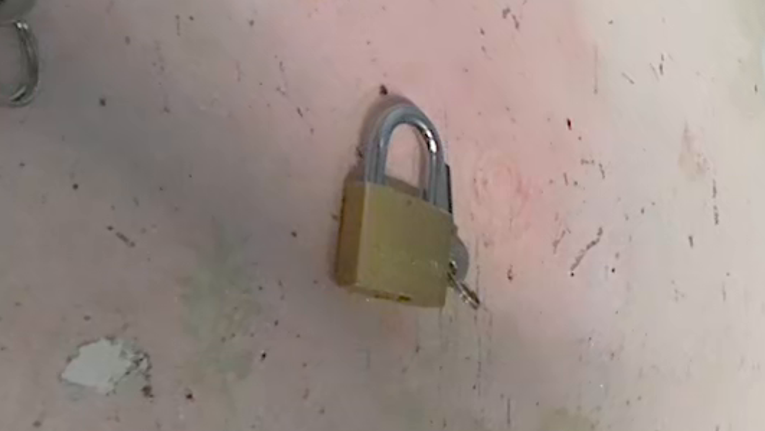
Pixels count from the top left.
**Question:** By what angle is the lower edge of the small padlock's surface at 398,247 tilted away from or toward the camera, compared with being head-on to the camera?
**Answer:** toward by 1°

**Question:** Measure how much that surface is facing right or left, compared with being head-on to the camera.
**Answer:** right by 45°

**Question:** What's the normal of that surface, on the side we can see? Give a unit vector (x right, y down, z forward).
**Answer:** x=0.70, y=-0.03, z=-0.71

